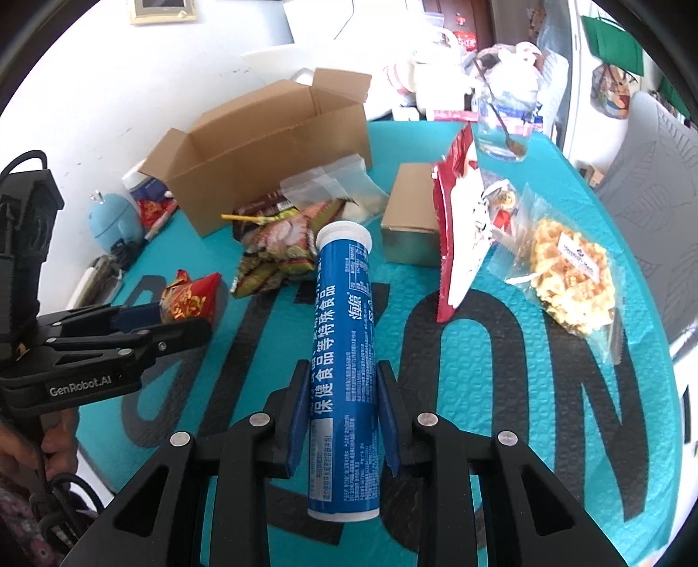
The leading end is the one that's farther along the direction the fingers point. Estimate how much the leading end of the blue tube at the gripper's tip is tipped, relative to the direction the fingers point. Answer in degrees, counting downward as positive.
-41
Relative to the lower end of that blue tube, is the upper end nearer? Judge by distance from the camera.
no
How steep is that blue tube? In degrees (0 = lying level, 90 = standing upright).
2°
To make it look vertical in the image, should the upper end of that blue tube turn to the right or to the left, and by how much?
0°
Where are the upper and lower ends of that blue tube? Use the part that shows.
column 342, row 221 and column 344, row 523
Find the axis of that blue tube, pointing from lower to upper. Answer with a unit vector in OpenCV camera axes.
[-0.02, -0.79, 0.61]
